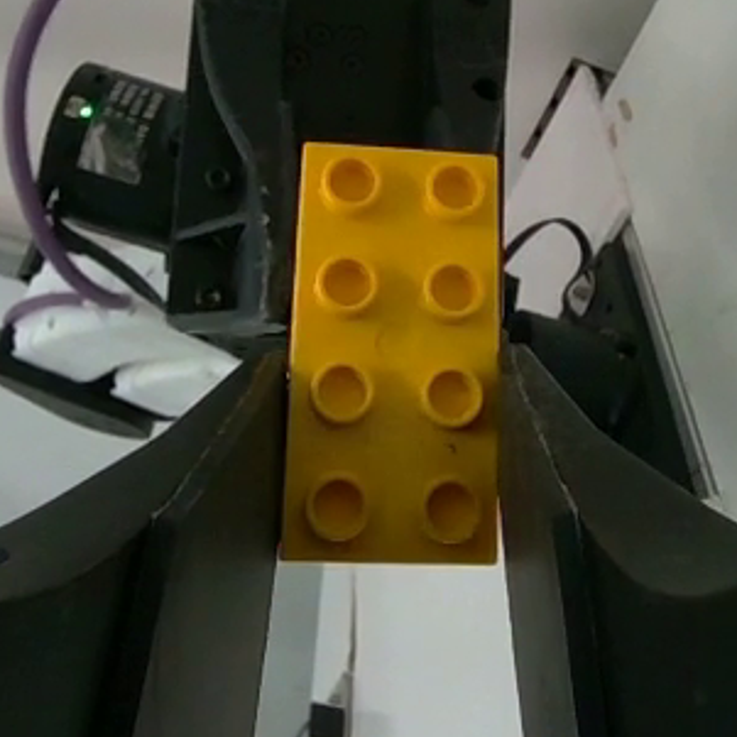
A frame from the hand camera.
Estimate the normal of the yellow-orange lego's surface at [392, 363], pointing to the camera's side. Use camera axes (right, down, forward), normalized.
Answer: [0.03, -0.22, -0.97]
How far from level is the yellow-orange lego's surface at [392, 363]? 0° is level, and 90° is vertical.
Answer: 77°
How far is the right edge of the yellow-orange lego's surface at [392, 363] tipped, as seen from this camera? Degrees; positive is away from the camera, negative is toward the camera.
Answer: 3
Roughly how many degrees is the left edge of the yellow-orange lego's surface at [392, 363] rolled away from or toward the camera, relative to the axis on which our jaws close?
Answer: toward by 6°
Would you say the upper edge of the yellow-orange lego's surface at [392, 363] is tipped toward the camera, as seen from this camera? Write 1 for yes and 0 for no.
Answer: 0
